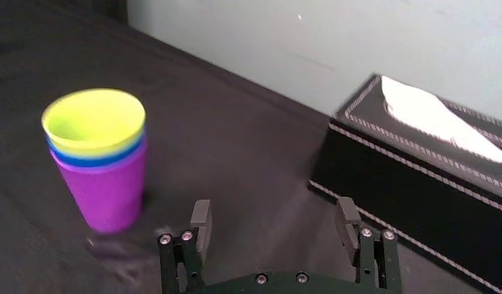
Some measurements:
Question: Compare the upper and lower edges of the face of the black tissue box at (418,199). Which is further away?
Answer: Lower

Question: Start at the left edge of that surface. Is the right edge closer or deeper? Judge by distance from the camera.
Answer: Closer

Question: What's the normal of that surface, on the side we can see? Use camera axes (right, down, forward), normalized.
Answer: (-0.59, 0.48, -0.64)

